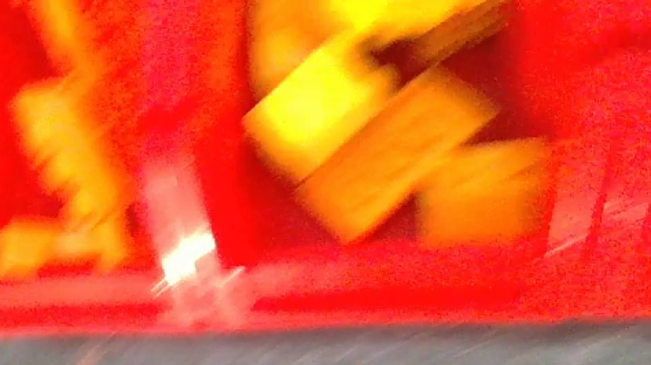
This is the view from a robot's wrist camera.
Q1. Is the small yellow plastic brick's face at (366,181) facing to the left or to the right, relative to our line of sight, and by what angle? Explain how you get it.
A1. Normal (right, down, forward): (-0.10, -0.25, -0.96)
Result: Left by 2 deg.

